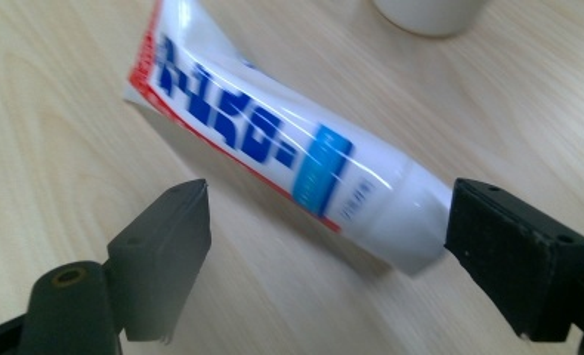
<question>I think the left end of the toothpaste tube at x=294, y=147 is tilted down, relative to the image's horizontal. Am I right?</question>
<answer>nope</answer>
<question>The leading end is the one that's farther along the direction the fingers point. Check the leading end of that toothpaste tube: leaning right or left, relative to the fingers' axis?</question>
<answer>left</answer>
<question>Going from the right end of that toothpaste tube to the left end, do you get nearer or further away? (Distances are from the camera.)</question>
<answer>further away</answer>
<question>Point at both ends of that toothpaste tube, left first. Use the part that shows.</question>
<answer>x=133, y=38 and x=445, y=248</answer>
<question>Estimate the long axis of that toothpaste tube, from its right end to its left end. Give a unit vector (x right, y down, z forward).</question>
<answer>[-0.81, -0.56, 0.17]</answer>
